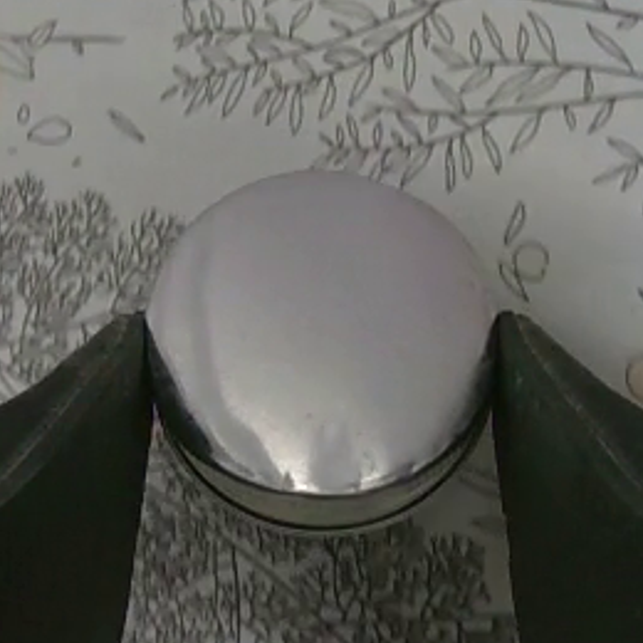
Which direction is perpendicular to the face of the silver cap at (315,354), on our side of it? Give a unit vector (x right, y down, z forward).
(-0.03, -0.37, -0.93)
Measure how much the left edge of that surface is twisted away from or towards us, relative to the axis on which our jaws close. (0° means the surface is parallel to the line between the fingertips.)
Away from us by 1 degree.
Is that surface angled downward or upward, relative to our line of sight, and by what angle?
Upward by 20 degrees.
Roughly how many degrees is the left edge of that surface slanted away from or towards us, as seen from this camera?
Away from us by 2 degrees.
